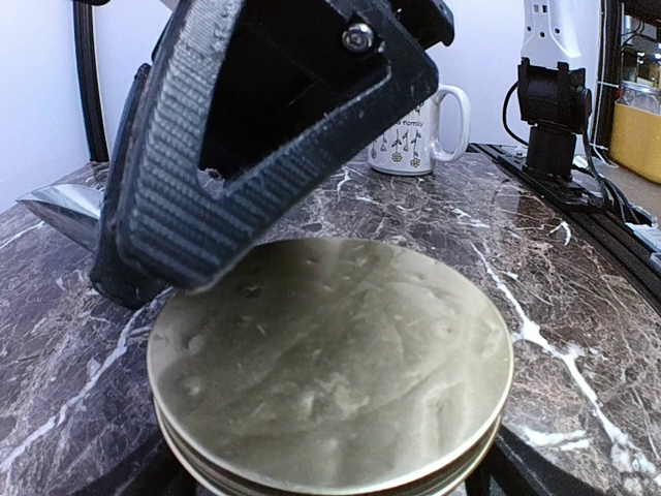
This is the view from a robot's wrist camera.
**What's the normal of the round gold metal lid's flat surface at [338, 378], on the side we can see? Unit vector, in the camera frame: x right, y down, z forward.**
(0.02, -0.84, -0.53)

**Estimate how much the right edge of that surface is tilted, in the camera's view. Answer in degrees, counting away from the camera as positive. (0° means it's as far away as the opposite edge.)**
3

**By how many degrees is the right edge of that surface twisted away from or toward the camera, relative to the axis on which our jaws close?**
2 deg away from the camera.

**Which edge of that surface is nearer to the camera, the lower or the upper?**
The lower edge.

